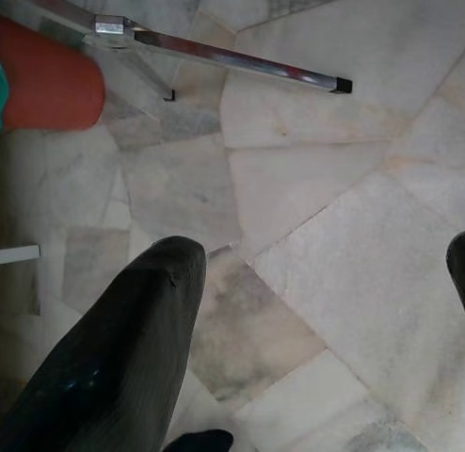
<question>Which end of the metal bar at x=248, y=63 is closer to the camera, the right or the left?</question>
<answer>the left end</answer>
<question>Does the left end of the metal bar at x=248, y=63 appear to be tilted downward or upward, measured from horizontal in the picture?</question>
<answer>upward</answer>
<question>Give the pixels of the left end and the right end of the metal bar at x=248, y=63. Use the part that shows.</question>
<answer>x=132, y=36 and x=352, y=87</answer>
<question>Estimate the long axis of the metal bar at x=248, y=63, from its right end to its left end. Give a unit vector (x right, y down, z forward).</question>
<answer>[-0.93, 0.01, -0.37]</answer>
